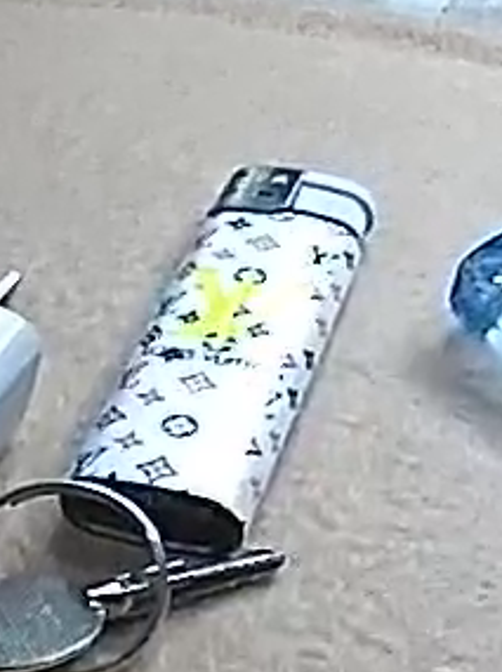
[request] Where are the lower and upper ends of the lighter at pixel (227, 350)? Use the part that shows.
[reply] (143, 536) and (313, 167)
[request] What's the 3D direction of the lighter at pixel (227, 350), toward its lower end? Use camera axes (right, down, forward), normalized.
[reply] (-0.24, 0.57, -0.79)
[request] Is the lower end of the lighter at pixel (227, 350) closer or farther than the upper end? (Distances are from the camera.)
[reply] closer
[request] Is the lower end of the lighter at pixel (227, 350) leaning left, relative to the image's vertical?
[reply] yes
